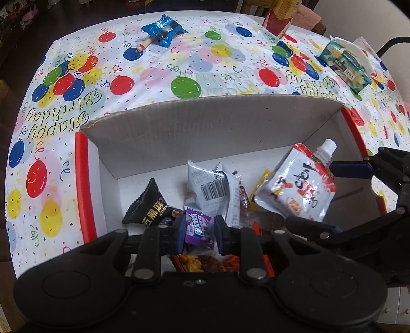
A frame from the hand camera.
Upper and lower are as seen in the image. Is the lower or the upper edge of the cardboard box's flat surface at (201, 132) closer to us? The upper edge.
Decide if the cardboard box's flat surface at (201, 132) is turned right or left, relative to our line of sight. Right.
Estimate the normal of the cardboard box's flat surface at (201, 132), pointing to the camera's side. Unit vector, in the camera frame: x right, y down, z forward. x=0.28, y=0.88, z=-0.38
